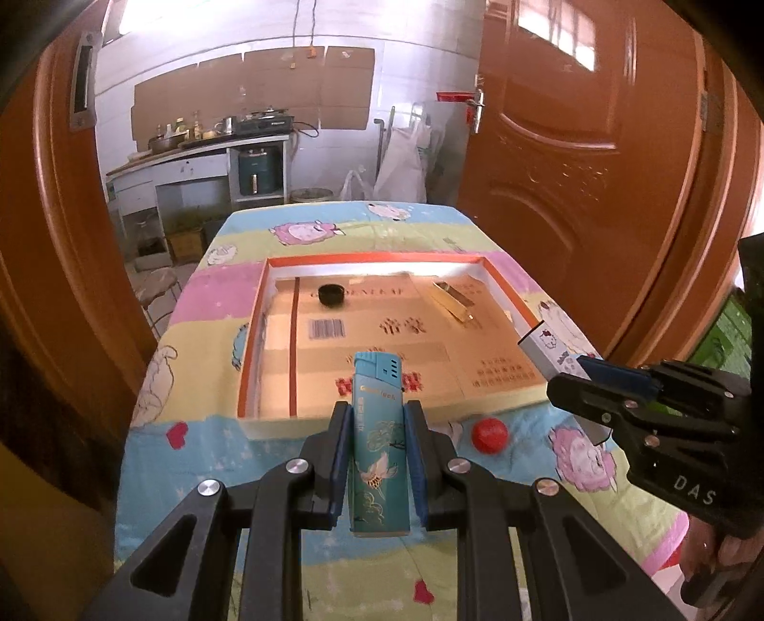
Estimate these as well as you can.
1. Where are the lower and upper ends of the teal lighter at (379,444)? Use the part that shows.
(382,536) and (375,351)
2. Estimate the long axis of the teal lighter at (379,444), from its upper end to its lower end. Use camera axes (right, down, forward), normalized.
[0.04, 0.78, -0.63]
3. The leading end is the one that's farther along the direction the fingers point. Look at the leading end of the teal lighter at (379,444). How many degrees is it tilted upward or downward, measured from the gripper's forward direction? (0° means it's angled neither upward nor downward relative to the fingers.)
40° upward
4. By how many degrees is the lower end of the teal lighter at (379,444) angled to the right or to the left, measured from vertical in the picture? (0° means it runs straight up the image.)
2° to the right
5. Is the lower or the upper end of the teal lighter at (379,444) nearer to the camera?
The lower end
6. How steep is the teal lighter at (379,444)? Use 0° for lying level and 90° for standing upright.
11°
